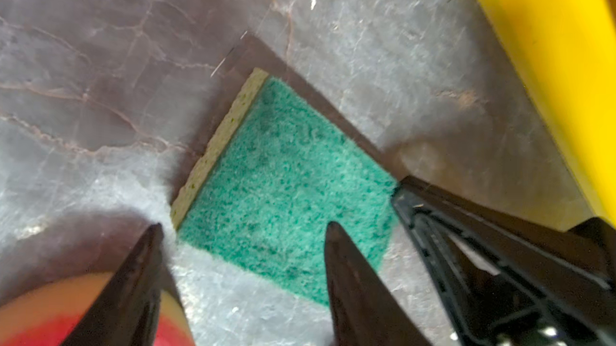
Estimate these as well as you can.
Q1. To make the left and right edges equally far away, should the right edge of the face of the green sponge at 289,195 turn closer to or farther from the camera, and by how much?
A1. turn it 37° closer to the camera

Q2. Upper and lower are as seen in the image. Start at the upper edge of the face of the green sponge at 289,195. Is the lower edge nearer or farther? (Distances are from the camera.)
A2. farther

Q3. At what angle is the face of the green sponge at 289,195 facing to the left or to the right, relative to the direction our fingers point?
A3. 27° to the right

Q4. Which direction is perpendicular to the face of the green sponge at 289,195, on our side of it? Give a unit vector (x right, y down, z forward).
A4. x=0.59, y=0.34, z=-0.73

